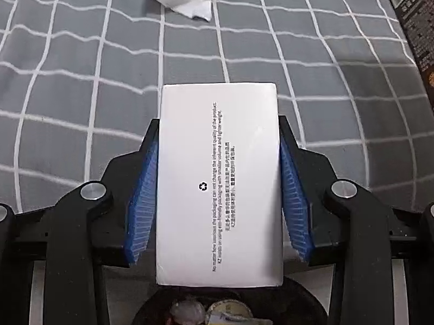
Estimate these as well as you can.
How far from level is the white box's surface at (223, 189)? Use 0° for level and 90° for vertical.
19 deg

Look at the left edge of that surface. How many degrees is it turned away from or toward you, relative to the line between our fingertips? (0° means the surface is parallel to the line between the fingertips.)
3 deg away

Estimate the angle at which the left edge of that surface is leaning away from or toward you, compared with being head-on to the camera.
1 deg away

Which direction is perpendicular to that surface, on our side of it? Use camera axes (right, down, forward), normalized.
x=-0.04, y=-0.15, z=-0.99

